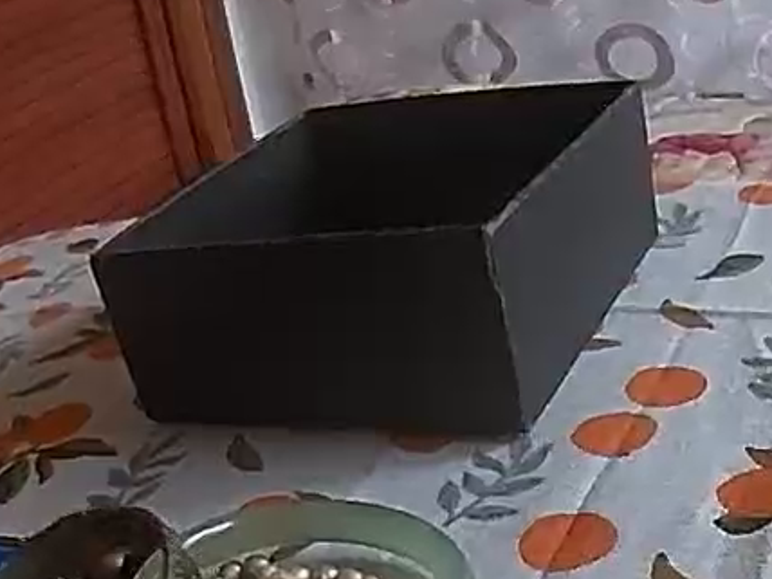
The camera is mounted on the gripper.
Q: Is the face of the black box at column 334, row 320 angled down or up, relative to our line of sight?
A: down
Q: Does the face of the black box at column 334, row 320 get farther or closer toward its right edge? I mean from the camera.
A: closer
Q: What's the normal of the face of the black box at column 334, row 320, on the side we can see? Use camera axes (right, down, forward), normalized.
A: (-0.44, 0.45, -0.78)
